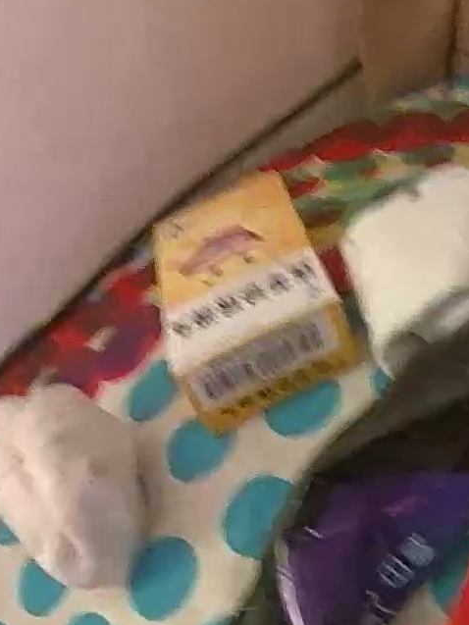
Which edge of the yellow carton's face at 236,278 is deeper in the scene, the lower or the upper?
upper
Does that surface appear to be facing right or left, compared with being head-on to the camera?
left
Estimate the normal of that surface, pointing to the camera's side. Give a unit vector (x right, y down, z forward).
(-0.35, -0.70, -0.62)
